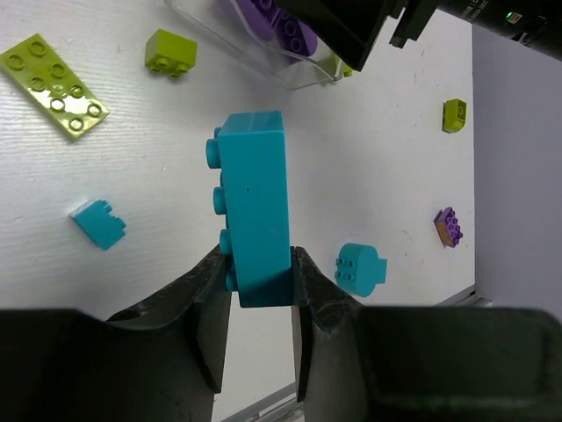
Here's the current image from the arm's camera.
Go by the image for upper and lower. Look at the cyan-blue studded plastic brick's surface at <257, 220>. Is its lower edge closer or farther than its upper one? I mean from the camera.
farther
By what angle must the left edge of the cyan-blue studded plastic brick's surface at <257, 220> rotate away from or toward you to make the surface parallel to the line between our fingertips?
turn it 2 degrees away from me
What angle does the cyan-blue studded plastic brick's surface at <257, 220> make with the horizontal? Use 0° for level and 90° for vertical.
40 degrees
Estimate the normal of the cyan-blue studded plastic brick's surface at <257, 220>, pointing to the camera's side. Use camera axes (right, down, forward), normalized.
x=0.05, y=0.44, z=-0.90
